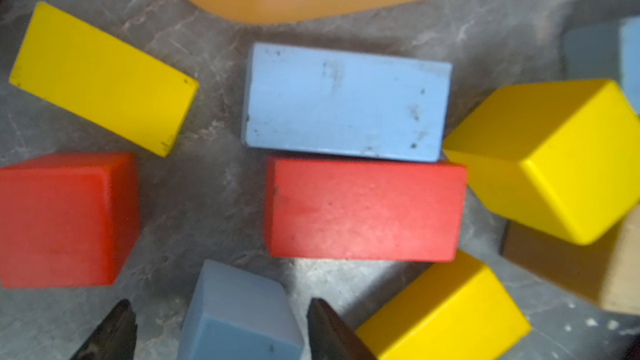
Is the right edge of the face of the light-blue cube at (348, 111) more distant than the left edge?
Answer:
yes
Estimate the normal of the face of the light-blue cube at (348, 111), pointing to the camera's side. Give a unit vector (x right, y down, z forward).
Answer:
[0.35, 0.25, -0.91]
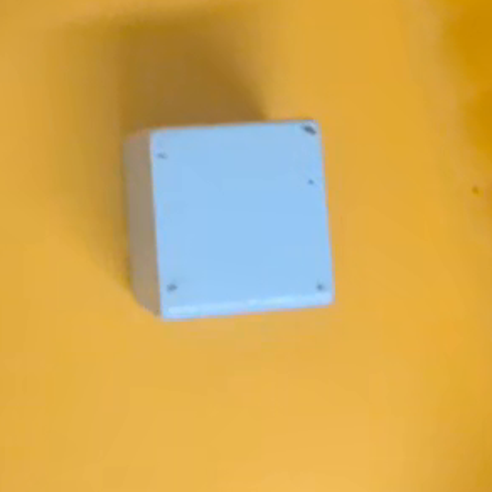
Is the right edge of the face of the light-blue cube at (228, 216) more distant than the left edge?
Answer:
yes
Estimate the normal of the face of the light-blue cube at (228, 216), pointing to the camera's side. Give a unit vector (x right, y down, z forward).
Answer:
[0.23, 0.07, -0.97]
